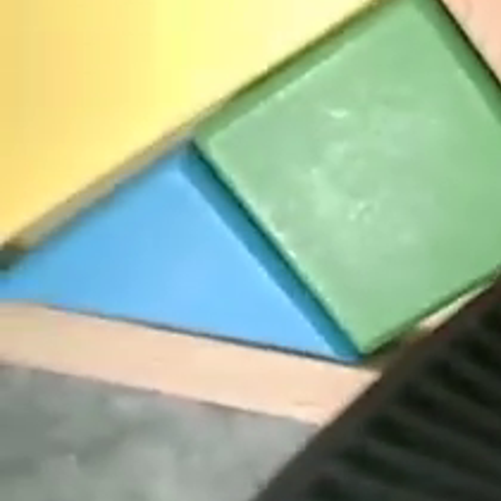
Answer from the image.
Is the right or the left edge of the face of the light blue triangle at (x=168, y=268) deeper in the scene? left
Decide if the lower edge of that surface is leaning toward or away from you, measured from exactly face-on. away
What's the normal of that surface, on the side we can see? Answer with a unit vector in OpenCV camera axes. x=-0.46, y=0.43, z=-0.78
